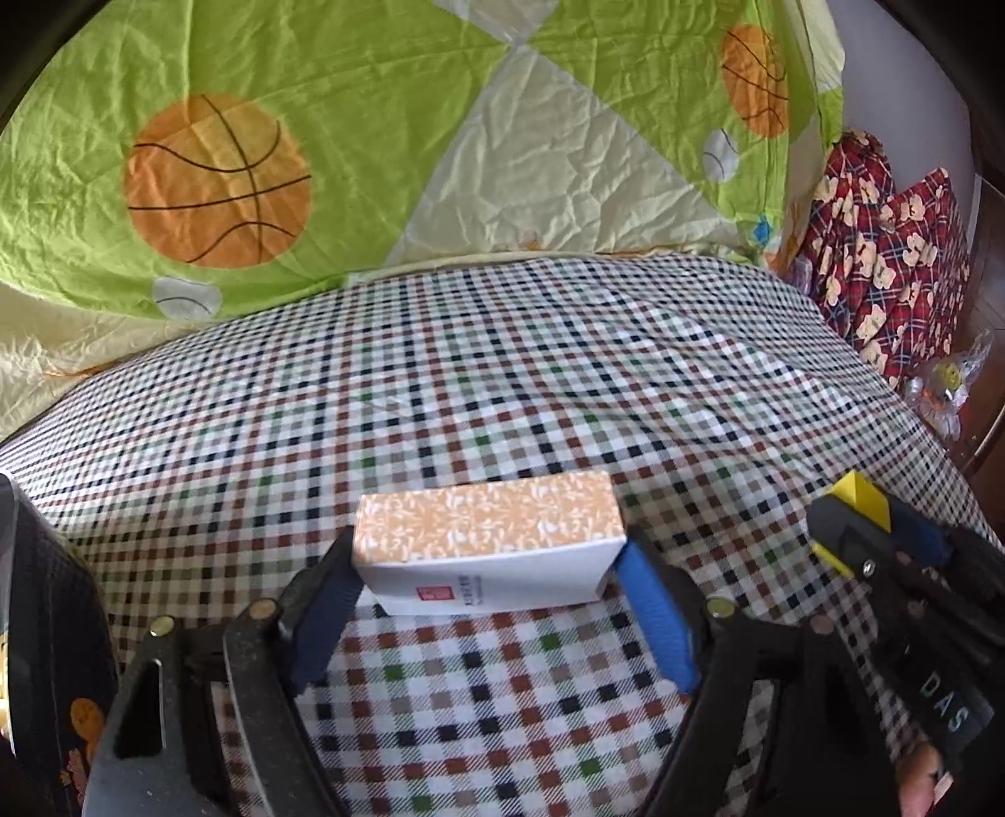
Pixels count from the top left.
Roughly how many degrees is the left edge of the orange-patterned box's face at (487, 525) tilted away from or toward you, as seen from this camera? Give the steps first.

Normal (right, down, forward): x=-0.03, y=-0.72, z=-0.69
Result: 4 degrees away.

